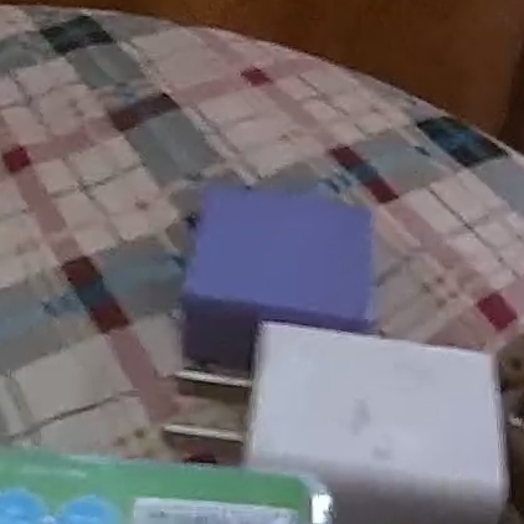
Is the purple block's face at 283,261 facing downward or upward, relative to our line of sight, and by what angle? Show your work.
Normal (right, down, forward): [0.11, -0.71, -0.69]
Result: 46° up.
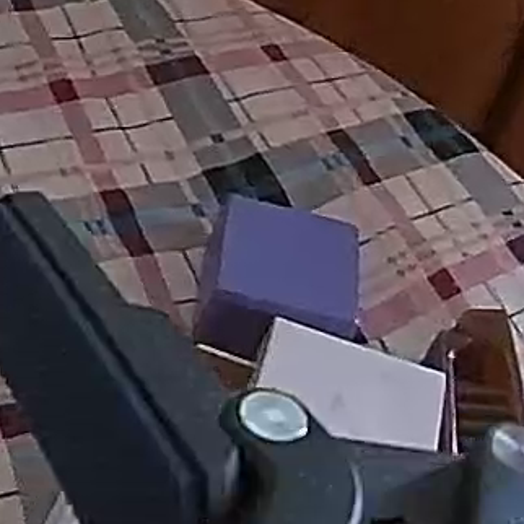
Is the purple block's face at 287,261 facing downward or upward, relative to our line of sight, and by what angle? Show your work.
Normal (right, down, forward): [0.32, -0.70, -0.64]
Result: 48° up.
